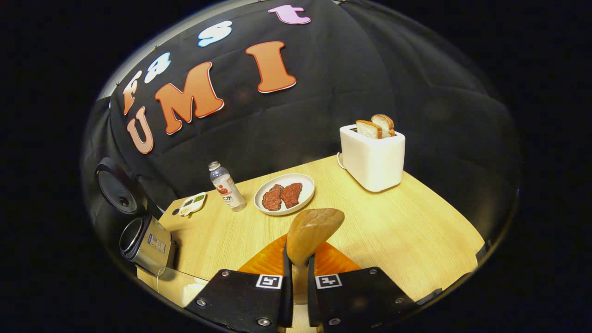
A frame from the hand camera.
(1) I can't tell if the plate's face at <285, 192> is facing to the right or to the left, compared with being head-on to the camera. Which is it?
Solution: To the left.
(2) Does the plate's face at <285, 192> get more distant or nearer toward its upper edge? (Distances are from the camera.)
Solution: More distant.
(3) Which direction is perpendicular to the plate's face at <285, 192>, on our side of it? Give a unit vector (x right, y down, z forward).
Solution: [-0.29, -0.84, -0.46]
